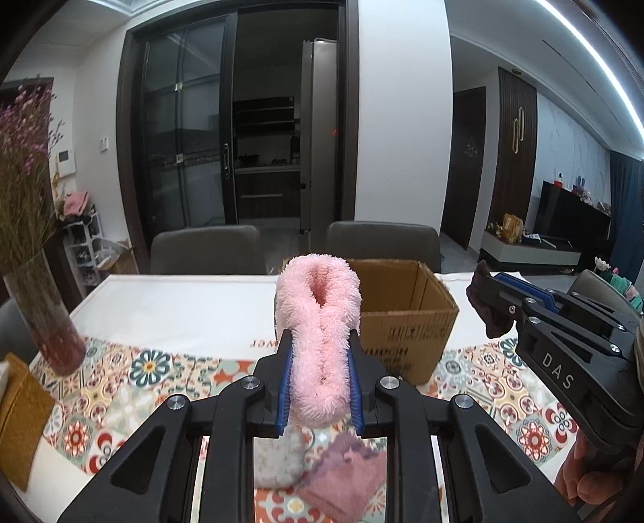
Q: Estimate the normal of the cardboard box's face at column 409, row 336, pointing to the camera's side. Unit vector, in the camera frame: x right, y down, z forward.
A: x=0.01, y=0.43, z=-0.90
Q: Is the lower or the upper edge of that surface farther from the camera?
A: the lower edge
